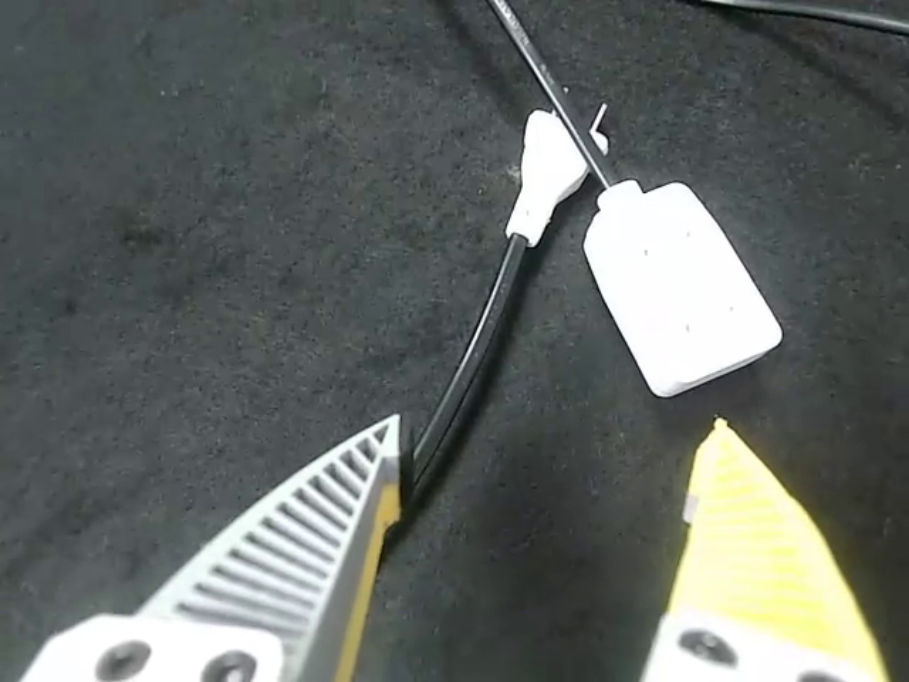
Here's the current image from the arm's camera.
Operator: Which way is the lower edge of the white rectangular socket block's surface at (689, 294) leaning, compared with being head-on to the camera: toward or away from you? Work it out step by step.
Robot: Normal (right, down, forward): [-0.04, -0.33, -0.94]
Result: toward
